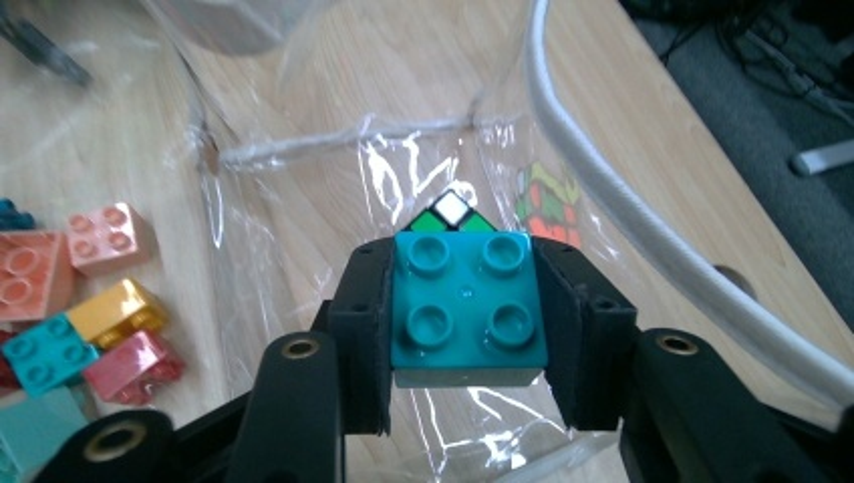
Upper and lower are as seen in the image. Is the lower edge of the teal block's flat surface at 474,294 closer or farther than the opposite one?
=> Closer
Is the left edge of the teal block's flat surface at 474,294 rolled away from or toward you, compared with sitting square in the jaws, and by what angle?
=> 1° toward me
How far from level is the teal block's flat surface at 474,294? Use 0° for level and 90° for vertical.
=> 14°
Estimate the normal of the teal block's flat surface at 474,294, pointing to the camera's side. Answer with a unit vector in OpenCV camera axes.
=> x=0.02, y=-0.53, z=-0.85
